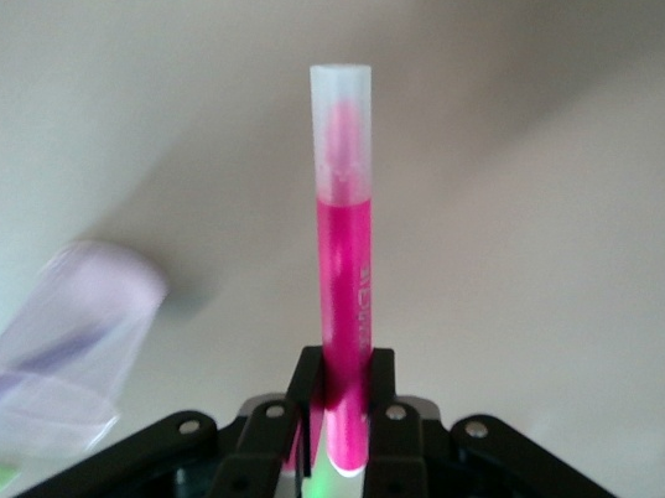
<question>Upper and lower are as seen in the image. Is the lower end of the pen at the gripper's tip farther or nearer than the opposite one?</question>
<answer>Farther</answer>
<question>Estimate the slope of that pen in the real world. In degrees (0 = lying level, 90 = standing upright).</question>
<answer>29°</answer>
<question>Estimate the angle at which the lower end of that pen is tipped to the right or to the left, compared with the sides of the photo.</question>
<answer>To the right by 1°</answer>
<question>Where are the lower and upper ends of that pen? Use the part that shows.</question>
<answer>(347,475) and (341,65)</answer>
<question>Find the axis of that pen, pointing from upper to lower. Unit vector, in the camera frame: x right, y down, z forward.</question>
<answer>[0.02, 0.93, 0.35]</answer>
